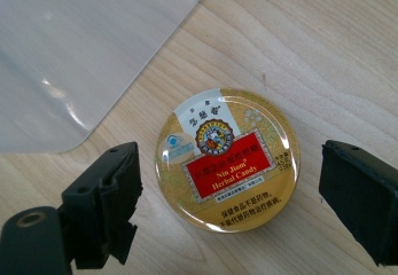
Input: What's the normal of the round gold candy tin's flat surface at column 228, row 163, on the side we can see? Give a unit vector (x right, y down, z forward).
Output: (-0.13, -0.10, -0.99)
